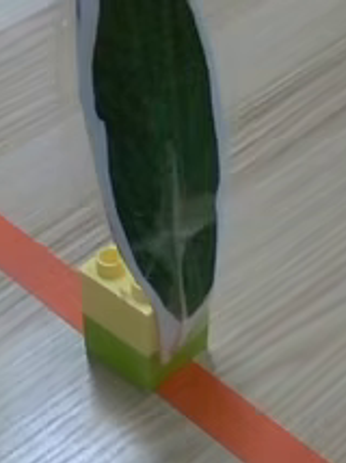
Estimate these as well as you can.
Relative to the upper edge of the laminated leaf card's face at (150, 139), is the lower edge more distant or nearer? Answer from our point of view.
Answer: More distant.
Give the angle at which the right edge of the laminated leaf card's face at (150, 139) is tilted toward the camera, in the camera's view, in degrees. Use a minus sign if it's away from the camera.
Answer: -46
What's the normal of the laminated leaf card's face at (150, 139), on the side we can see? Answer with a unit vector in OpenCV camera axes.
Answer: [0.70, 0.36, -0.61]
